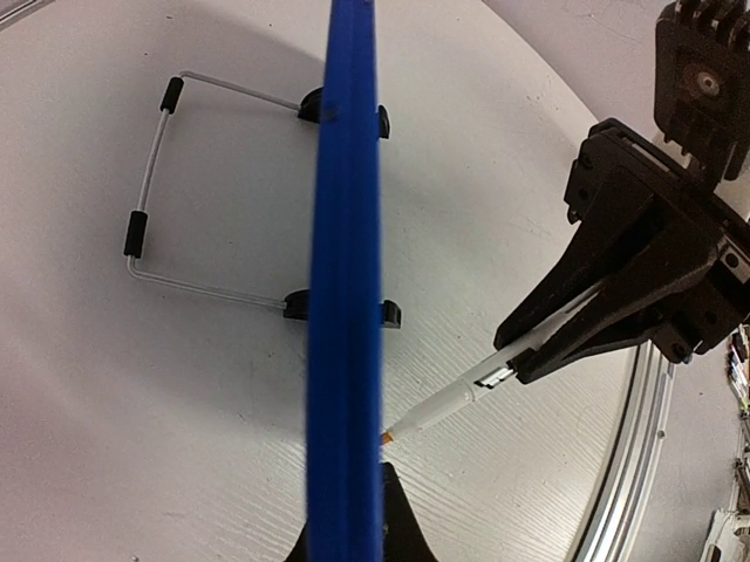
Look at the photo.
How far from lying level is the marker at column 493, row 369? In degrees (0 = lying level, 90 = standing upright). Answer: 25°.
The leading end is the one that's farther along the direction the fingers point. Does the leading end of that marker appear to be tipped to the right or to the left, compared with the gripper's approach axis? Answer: Right.
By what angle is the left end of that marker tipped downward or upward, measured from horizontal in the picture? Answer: Down by 36°.
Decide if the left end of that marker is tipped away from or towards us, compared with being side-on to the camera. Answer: Towards.
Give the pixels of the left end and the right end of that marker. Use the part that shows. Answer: column 382, row 442 and column 597, row 286
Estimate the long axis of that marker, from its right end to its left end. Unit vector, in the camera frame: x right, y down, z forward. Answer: (-0.84, 0.52, -0.13)
